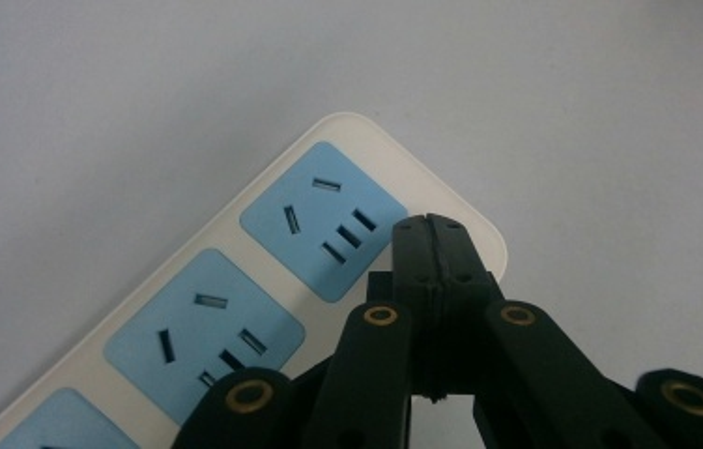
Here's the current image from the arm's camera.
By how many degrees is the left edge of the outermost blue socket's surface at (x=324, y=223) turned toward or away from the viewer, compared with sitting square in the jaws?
toward the viewer by 12 degrees
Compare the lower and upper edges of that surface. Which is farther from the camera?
the upper edge
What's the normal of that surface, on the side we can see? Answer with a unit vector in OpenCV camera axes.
x=0.12, y=-0.27, z=-0.95
